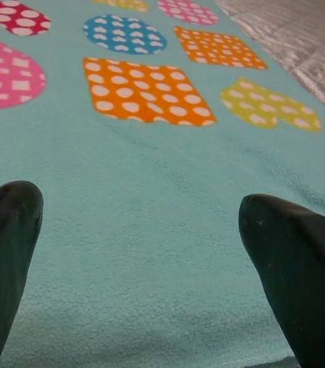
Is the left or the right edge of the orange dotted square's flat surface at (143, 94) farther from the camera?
right
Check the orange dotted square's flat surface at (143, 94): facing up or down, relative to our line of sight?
up
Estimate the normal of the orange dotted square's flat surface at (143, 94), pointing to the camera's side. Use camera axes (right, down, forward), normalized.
(0.28, -0.70, -0.66)
